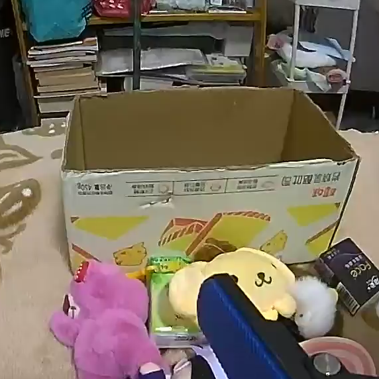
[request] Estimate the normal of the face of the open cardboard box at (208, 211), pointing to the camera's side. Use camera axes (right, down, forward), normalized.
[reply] (0.18, 0.61, -0.77)
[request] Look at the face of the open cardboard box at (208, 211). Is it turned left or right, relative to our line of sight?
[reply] right
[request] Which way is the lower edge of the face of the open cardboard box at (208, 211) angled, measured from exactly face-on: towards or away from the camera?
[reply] away from the camera
